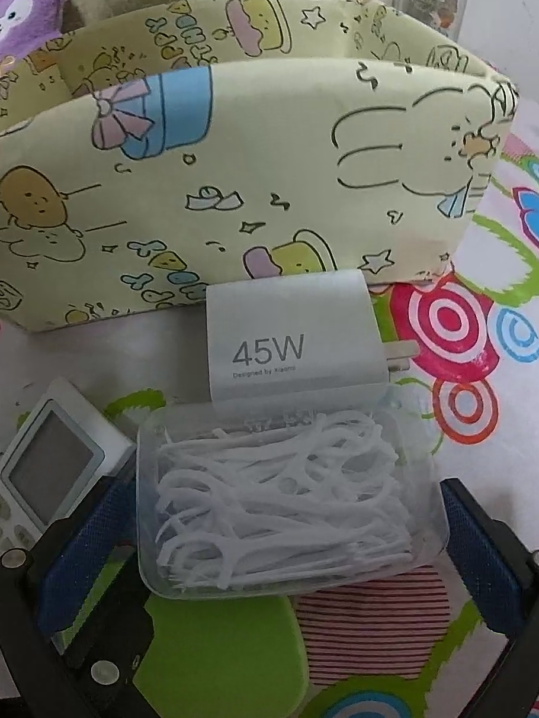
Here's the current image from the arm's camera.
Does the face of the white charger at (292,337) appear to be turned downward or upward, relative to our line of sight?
upward
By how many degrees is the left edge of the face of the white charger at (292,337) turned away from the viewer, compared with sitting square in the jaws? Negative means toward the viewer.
2
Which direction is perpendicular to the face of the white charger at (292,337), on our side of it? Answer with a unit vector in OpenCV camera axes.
x=-0.06, y=-0.41, z=-0.91
